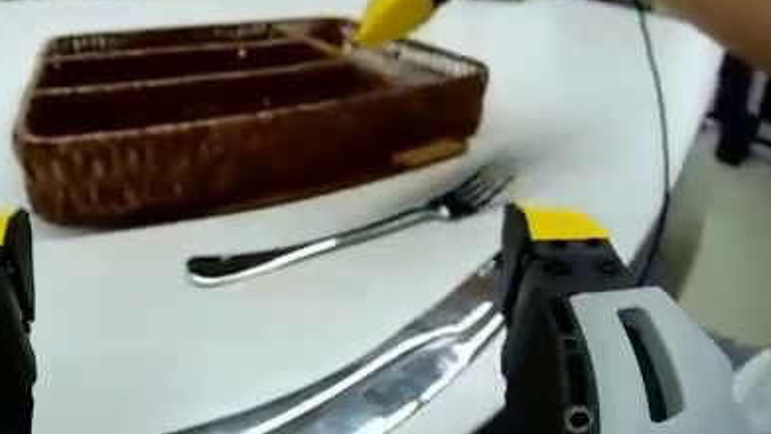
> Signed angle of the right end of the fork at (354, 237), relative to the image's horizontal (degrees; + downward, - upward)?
-17
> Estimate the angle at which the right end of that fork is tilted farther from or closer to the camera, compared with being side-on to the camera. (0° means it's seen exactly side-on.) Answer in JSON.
{"direction": "farther", "degrees": 31}
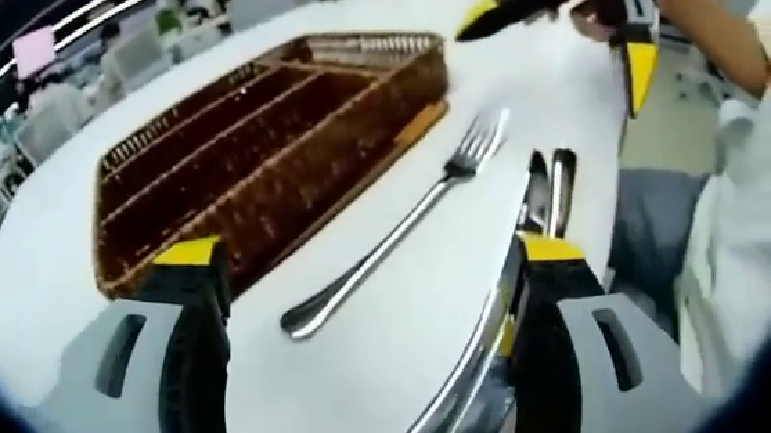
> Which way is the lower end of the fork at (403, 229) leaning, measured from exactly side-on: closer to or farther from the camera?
Closer.
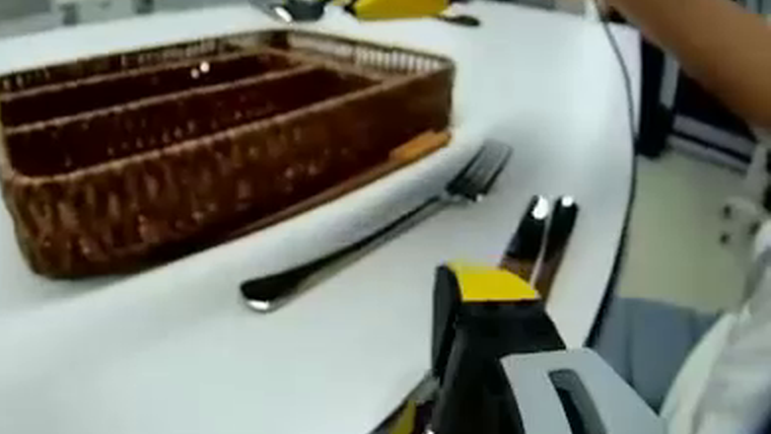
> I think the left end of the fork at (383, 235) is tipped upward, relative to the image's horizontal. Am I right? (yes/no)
No.
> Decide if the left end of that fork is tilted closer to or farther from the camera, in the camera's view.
Closer.
